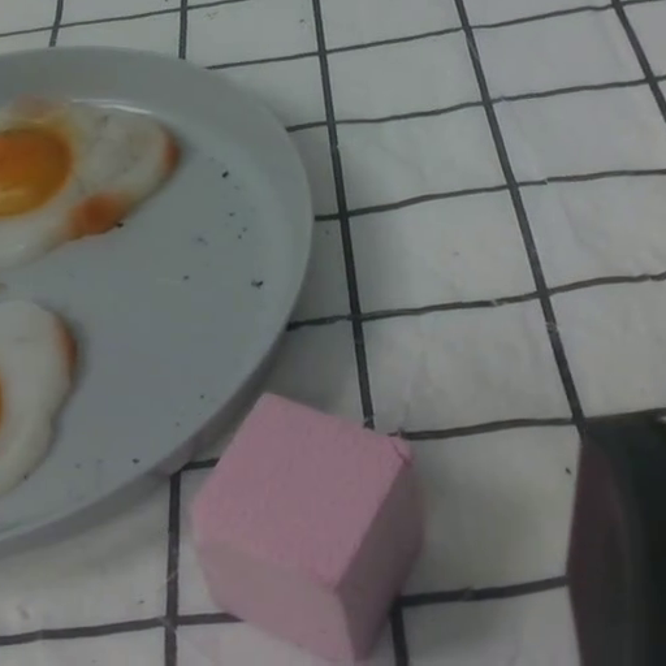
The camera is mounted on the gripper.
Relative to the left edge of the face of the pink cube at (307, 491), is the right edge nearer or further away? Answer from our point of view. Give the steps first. Normal (right, down, forward): (-0.16, -0.62, -0.77)
Result: nearer
